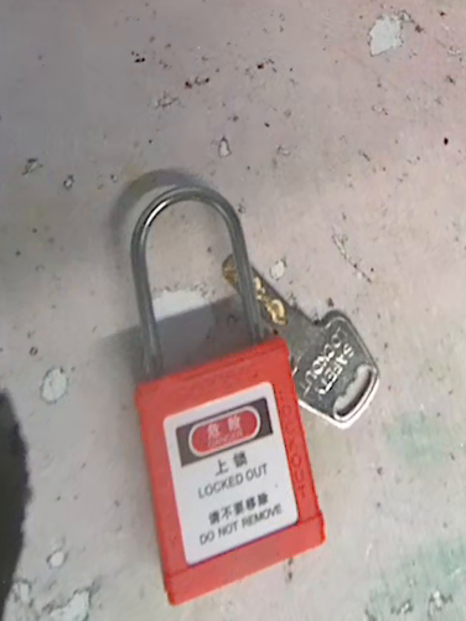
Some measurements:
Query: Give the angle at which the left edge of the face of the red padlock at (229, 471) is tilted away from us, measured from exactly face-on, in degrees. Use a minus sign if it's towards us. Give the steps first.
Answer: Normal (right, down, forward): [0.11, 0.03, -0.99]
Result: -6
